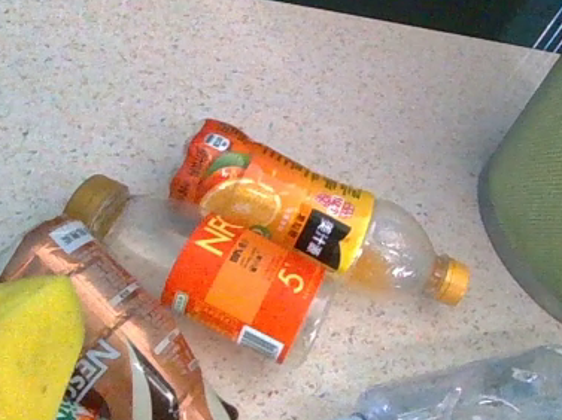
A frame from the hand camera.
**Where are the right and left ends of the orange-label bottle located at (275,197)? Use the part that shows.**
(365,241) and (185,153)

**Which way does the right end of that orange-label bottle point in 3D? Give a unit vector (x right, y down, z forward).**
x=0.89, y=0.44, z=0.09

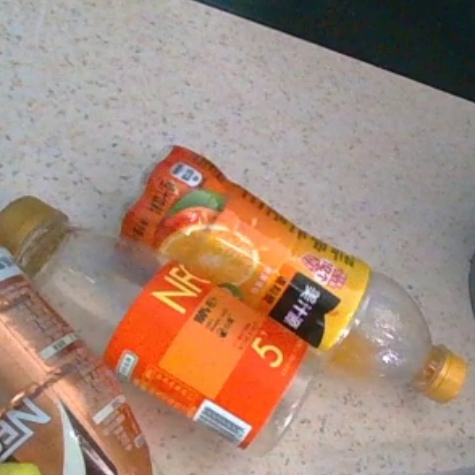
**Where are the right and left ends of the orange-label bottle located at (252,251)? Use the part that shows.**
(353,320) and (147,180)

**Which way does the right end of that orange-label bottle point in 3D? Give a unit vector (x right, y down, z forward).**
x=0.82, y=0.56, z=0.06

